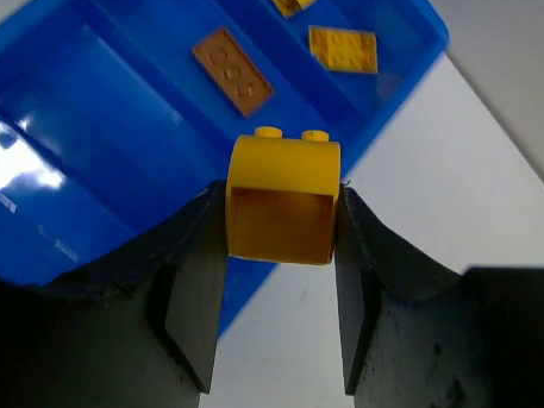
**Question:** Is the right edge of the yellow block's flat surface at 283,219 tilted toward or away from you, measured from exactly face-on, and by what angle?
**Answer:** toward me by 5°

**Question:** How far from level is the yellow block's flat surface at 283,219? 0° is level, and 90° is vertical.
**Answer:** 33°

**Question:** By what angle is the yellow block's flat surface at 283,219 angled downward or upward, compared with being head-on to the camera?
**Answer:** downward by 24°

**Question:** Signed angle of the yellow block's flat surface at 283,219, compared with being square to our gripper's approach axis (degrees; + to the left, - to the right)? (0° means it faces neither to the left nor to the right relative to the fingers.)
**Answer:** 3

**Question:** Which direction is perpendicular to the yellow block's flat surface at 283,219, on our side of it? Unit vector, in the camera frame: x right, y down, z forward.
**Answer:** x=-0.11, y=0.37, z=-0.92

